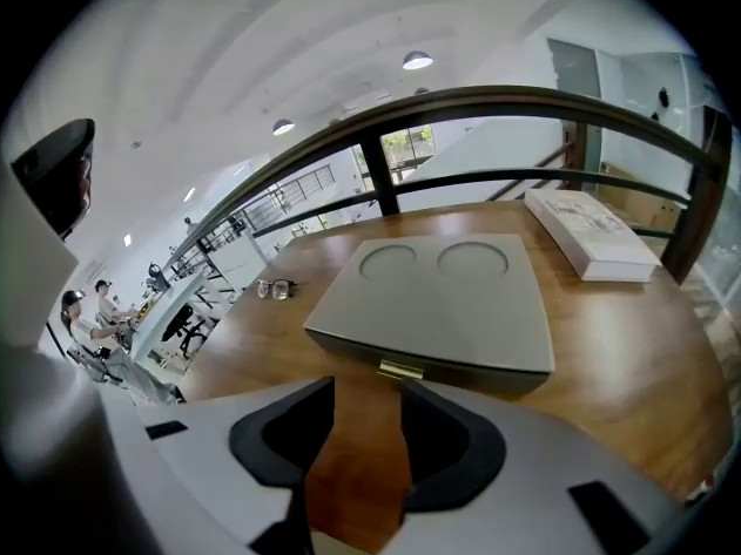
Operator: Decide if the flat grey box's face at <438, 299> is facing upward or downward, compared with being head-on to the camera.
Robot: up
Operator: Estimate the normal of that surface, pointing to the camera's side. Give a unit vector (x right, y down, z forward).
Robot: [-0.32, -0.72, -0.61]
